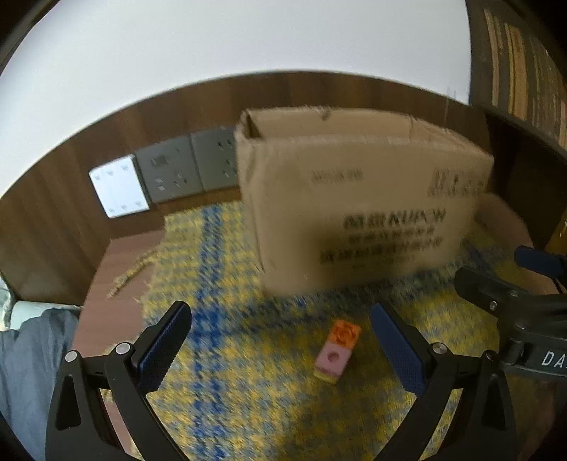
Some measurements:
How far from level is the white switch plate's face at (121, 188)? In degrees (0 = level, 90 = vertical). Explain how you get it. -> Normal (right, down, forward): x=0.17, y=0.62, z=-0.77
Up: x=-0.05, y=-0.76, z=-0.64
Result: 89 deg
